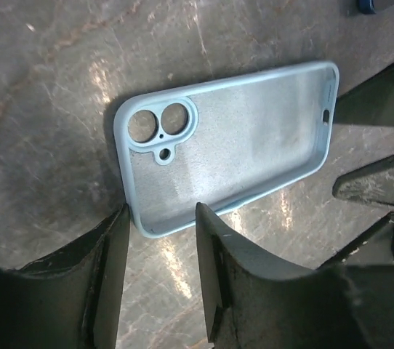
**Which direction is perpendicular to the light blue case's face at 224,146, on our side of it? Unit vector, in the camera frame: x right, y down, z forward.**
x=0.55, y=0.32, z=-0.77

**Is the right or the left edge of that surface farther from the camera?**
Right.

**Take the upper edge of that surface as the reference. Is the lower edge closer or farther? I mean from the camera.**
Farther.

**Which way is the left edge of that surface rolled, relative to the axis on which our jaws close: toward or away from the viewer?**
Toward.

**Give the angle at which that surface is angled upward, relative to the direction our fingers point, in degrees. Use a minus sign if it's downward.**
29

